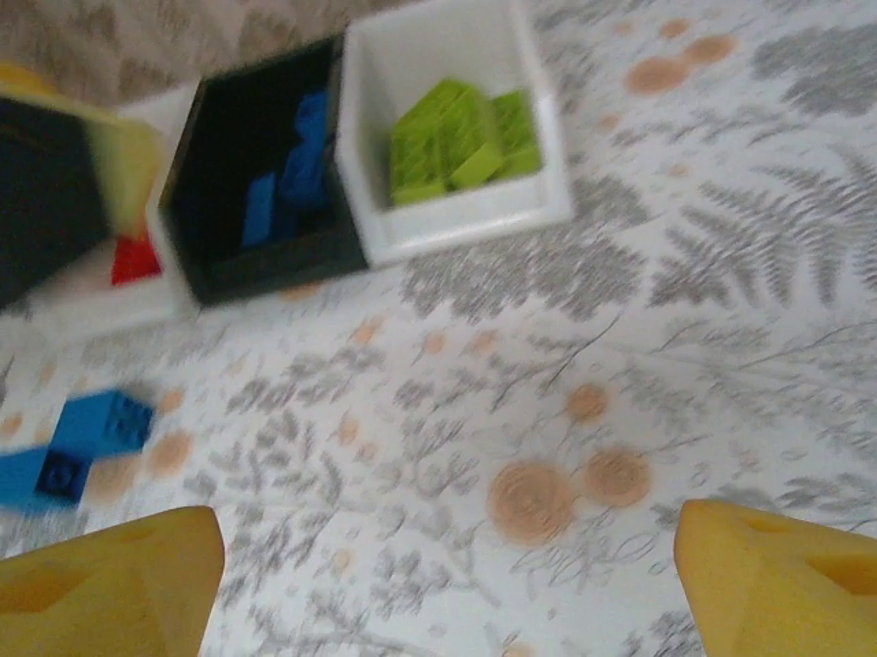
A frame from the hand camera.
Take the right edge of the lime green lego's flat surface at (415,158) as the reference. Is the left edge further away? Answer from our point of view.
Yes
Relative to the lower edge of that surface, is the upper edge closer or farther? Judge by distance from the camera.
Farther
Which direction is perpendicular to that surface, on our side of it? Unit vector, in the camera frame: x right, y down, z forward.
(-0.23, -0.44, -0.87)
